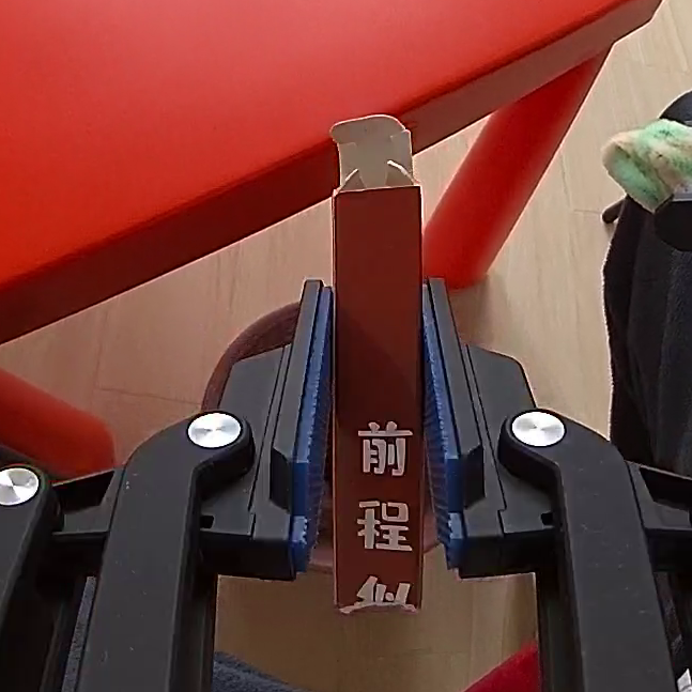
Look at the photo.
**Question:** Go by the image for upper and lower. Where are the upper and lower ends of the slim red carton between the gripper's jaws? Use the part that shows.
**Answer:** [382, 116] and [379, 613]

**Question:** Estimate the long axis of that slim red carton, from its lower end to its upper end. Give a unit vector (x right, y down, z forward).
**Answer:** [0.02, -1.00, 0.08]

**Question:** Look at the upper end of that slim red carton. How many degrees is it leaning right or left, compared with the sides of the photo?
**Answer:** 0 degrees

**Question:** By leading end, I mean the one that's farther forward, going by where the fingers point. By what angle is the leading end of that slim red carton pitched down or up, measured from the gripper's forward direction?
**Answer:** 53 degrees up

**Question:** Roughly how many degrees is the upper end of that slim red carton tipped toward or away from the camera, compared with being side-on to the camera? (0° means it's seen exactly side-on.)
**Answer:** 3 degrees away from the camera

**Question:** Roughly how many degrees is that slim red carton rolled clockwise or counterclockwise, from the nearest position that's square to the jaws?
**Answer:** 0 degrees

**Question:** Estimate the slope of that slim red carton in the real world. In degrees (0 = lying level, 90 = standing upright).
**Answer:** 10 degrees

